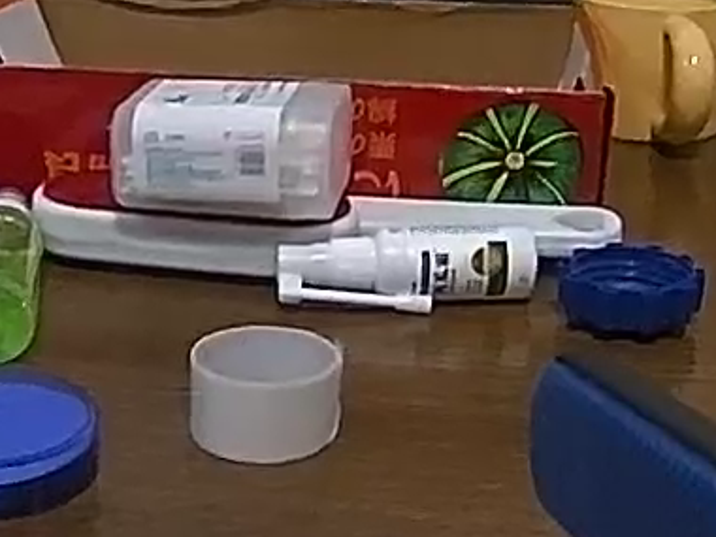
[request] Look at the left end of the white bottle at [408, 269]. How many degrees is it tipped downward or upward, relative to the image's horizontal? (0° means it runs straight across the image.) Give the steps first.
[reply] Ends: left [277, 274]; right [538, 262]
Result: 3 deg down
